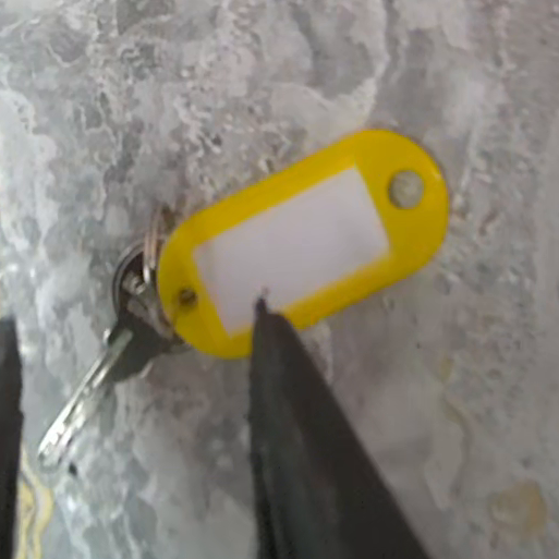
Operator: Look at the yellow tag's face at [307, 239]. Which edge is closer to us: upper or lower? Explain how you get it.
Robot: Normal (right, down, forward): x=0.08, y=0.30, z=-0.95
Result: upper
